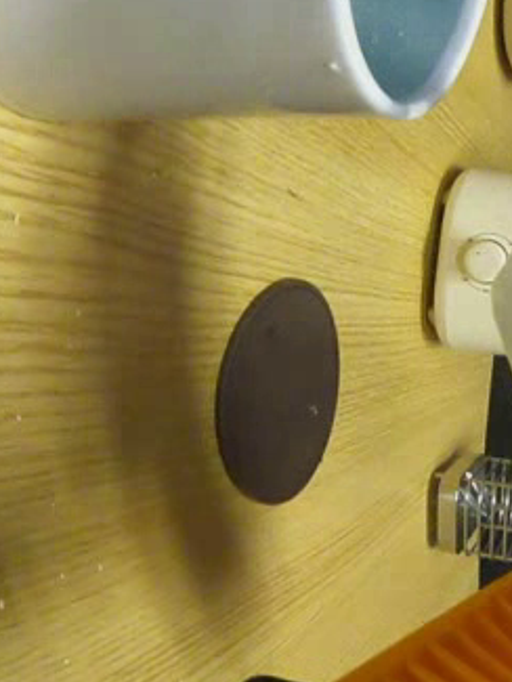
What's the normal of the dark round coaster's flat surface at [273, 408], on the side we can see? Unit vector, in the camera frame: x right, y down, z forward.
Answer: [0.80, 0.12, -0.59]
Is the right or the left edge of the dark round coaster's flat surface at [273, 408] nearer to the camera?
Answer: Left.
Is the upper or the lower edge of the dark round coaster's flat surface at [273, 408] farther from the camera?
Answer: Lower.
